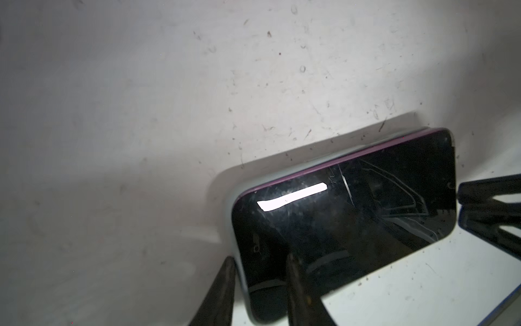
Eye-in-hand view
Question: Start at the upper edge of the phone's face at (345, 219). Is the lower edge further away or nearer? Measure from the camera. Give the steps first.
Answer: Normal (right, down, forward): (0.26, 0.14, -0.96)
Result: Further away

